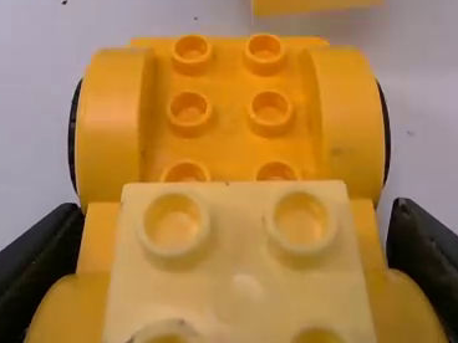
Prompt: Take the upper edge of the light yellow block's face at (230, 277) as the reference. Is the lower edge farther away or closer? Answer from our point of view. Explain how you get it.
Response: Normal (right, down, forward): (-0.01, -0.47, -0.88)
Result: closer

